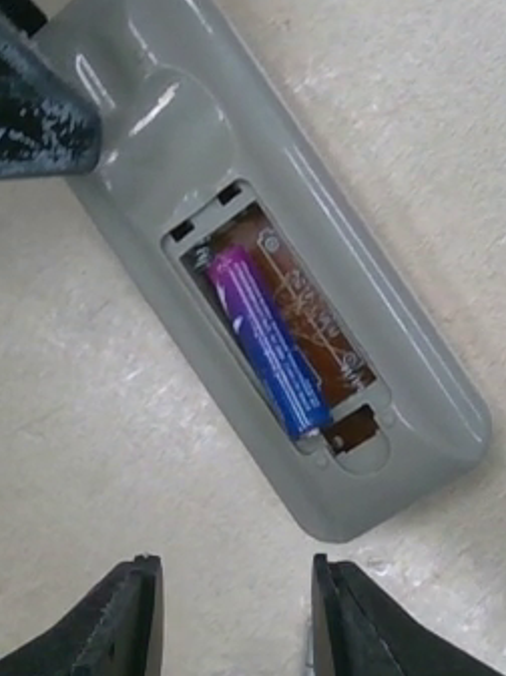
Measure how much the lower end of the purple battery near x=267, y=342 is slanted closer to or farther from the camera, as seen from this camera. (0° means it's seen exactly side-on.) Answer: closer by 2 degrees
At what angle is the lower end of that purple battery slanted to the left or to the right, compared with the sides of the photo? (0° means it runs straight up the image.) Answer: right by 28 degrees
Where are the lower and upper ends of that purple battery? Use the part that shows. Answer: x=315, y=431 and x=219, y=252
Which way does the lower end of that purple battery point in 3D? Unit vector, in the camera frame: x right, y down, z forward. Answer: x=0.47, y=0.88, z=-0.04
